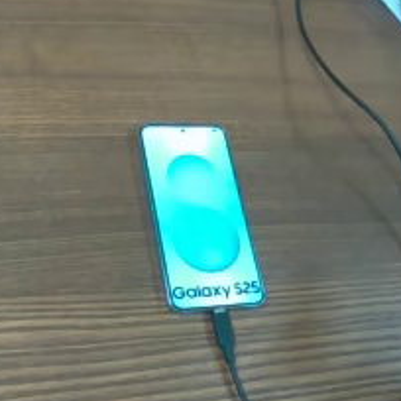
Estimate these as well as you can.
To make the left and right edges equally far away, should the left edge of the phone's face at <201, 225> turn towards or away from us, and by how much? turn it away from us by 20 degrees
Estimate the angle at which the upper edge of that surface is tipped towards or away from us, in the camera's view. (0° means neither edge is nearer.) away from us by 27 degrees
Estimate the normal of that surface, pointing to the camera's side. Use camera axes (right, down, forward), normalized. (0.31, -0.47, -0.83)
